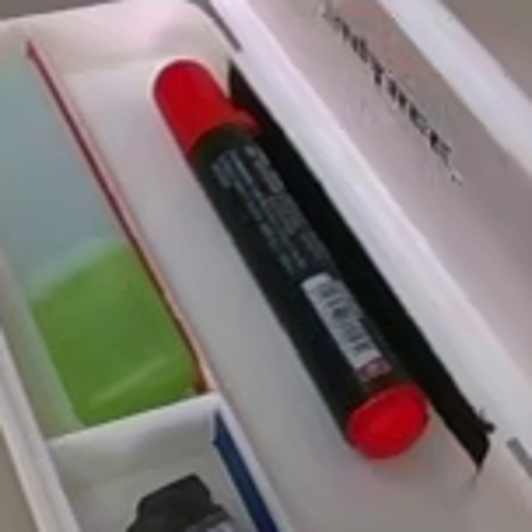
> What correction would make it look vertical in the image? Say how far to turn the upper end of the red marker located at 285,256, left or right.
Turn it right by 31°
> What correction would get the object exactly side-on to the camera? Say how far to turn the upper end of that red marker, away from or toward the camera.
Turn it toward the camera by 41°
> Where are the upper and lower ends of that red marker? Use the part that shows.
170,65 and 403,451
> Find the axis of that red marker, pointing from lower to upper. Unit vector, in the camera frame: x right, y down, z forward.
x=-0.39, y=-0.66, z=0.64
